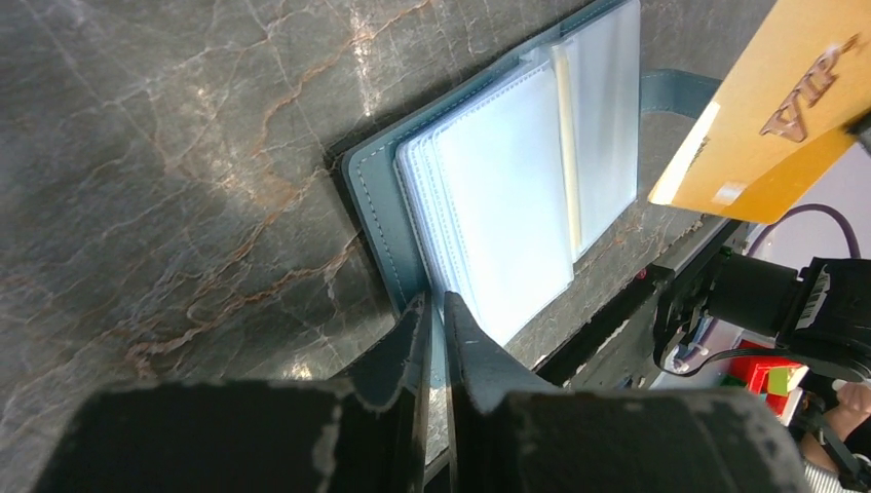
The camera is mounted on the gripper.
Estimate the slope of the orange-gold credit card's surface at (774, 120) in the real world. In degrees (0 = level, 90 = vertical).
52 degrees
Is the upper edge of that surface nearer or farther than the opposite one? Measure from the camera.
nearer
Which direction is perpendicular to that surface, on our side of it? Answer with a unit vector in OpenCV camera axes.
x=-0.11, y=0.69, z=-0.71
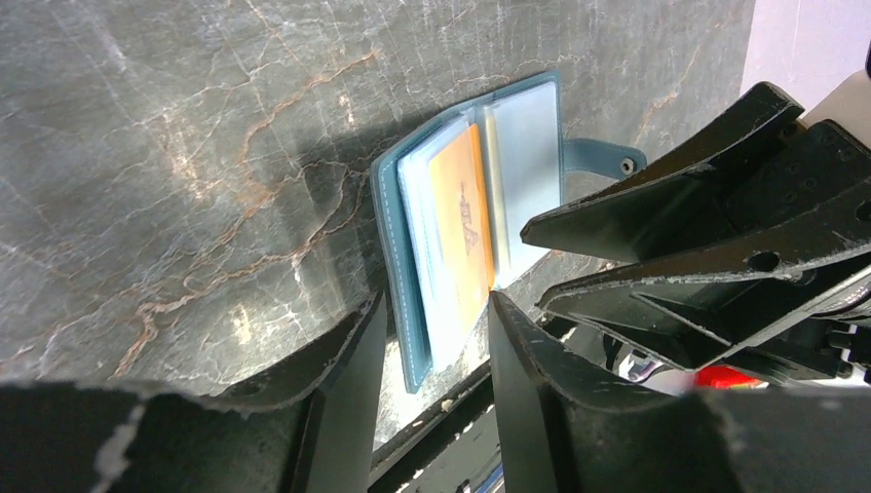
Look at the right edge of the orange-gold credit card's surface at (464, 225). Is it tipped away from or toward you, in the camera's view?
away
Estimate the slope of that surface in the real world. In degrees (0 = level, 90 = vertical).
18 degrees
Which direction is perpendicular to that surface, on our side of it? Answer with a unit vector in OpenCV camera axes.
x=0.89, y=0.08, z=-0.46
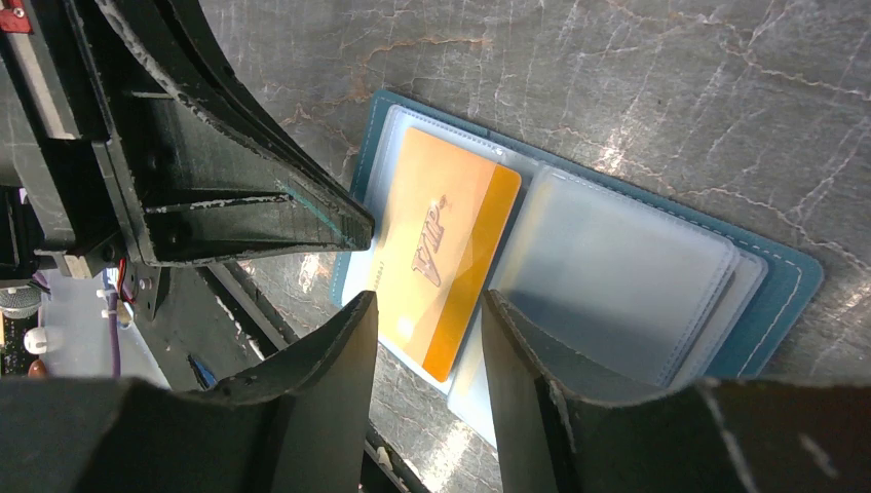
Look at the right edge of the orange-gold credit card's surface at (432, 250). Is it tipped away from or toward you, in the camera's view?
toward
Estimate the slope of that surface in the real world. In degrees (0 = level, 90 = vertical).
1 degree
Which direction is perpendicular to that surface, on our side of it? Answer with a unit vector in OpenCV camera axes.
x=-0.64, y=0.07, z=-0.77
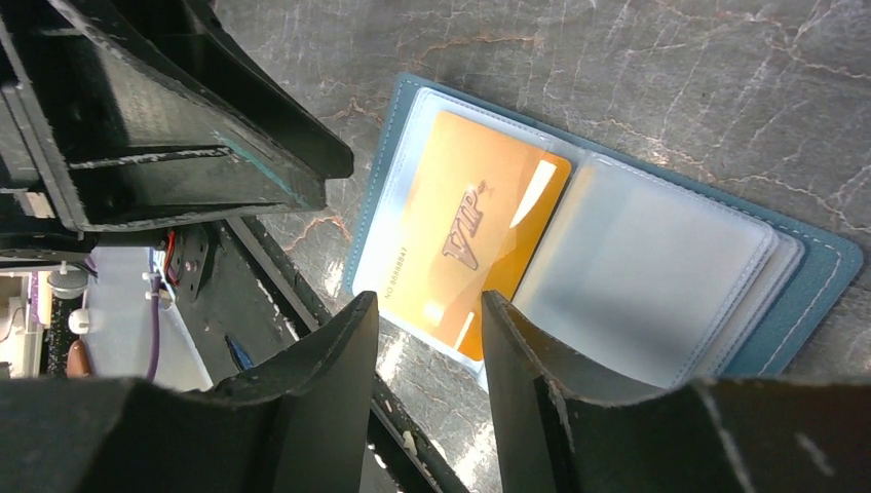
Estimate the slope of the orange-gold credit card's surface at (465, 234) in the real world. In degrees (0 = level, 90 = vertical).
17 degrees
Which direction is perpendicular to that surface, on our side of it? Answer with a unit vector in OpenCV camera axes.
x=-0.46, y=0.15, z=-0.88
